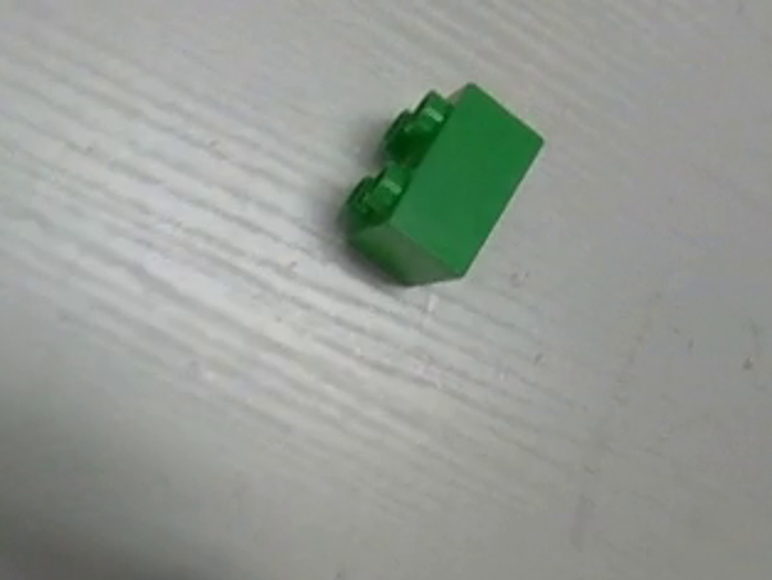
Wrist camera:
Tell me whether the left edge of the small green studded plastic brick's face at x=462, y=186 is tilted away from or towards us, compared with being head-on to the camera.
Towards.

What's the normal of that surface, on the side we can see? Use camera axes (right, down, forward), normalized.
x=0.29, y=-0.06, z=-0.95

